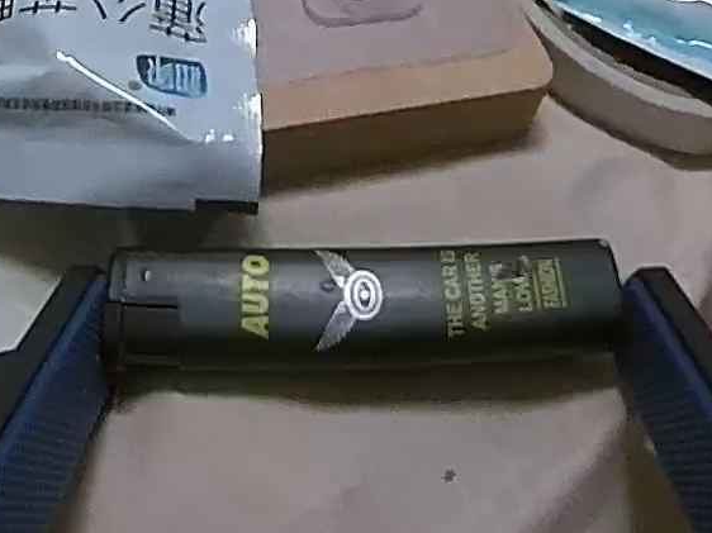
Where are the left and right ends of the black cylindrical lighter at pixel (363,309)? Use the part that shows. (105,312) and (620,289)
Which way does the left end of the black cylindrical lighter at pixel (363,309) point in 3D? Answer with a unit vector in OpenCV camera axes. [-1.00, 0.04, -0.07]
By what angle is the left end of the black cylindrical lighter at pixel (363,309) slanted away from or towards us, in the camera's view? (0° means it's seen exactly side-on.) towards by 5°
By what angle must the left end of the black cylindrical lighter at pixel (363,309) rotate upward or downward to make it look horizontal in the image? turn it up by 3°
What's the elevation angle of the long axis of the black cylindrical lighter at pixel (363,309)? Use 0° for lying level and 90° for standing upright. 4°
